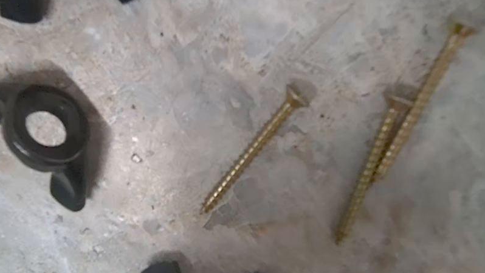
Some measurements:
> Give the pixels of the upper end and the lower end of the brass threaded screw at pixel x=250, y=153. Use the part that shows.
x=299, y=93 and x=202, y=212
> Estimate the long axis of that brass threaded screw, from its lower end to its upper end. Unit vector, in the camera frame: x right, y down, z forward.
x=0.62, y=-0.73, z=-0.30
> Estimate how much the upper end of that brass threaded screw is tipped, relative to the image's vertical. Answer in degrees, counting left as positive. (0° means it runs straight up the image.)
-39
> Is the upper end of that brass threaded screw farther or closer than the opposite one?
closer
